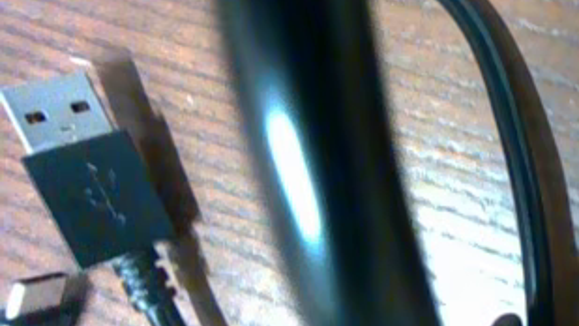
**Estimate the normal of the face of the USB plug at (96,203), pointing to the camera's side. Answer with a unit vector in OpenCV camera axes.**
x=-0.02, y=-0.11, z=-0.99

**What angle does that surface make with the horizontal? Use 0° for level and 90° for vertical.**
35°.

